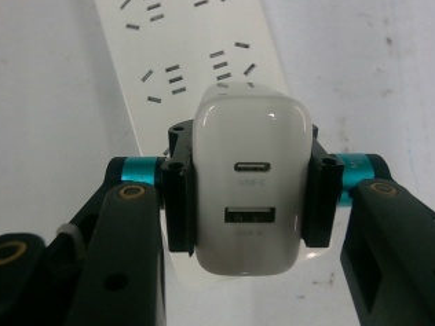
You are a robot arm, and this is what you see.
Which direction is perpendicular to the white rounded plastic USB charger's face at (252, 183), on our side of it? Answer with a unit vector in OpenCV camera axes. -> x=0.01, y=0.25, z=-0.97
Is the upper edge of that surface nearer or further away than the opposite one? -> Nearer
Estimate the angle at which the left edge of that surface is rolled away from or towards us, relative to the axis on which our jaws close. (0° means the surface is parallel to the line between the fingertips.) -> 0°
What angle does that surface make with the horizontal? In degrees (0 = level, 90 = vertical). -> 14°
